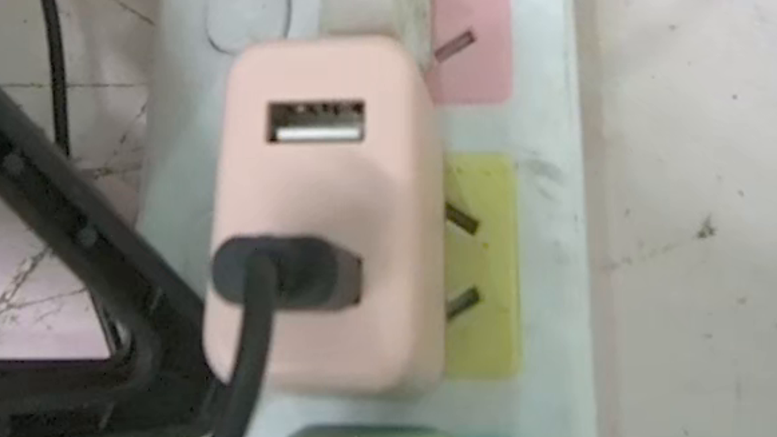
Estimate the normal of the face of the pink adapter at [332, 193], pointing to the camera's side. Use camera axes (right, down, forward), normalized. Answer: (-0.08, -0.16, -0.98)
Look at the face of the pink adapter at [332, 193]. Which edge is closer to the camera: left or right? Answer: right
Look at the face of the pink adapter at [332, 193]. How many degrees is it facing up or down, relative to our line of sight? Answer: 11 deg up
